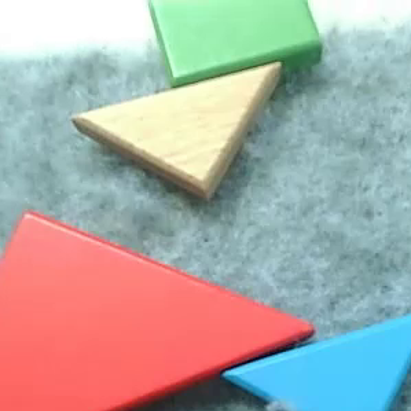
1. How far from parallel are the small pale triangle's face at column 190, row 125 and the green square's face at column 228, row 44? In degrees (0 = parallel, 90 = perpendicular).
2°
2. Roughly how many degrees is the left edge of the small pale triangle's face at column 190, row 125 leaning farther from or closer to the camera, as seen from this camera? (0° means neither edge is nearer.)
7° farther
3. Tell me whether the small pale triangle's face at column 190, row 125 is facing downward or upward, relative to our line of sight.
Up
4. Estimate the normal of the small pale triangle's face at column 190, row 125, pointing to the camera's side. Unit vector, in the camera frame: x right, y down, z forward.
x=-0.09, y=-0.35, z=-0.93
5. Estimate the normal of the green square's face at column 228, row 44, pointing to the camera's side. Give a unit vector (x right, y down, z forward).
x=-0.11, y=-0.33, z=-0.94
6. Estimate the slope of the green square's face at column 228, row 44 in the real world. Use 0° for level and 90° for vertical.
0°
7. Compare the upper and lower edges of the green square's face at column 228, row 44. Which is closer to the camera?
Lower
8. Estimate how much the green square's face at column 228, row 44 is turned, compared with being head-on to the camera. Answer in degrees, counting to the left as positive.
4
